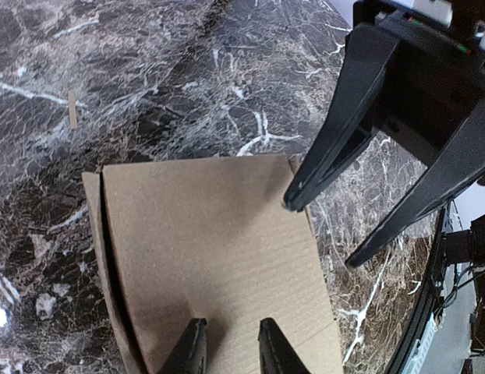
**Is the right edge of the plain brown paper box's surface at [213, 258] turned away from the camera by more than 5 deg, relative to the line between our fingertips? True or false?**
true

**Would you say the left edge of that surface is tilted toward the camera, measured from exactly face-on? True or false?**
true

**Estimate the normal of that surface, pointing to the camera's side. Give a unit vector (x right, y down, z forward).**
x=0.49, y=-0.32, z=-0.81

